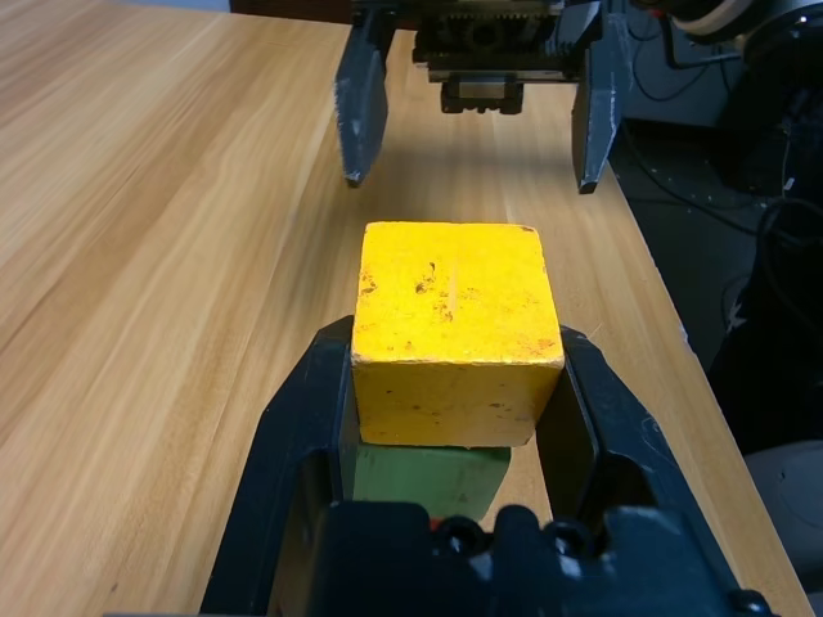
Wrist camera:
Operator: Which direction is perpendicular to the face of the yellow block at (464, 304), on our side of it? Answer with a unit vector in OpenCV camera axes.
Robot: [0.02, -0.64, -0.77]
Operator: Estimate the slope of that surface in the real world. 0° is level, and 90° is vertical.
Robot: 7 degrees
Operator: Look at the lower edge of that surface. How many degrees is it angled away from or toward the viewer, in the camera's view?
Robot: Toward by 40 degrees
